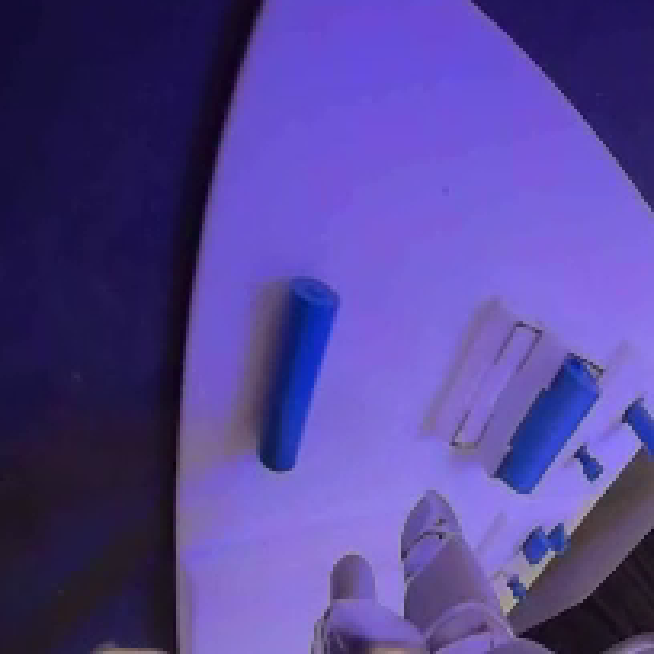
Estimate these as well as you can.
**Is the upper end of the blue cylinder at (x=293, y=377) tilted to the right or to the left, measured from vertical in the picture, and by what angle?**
13° to the right

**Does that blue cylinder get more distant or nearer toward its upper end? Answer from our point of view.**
nearer

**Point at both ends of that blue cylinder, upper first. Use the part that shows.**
(x=317, y=282) and (x=273, y=471)

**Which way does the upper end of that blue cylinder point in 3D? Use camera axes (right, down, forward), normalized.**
x=0.29, y=-0.87, z=-0.40

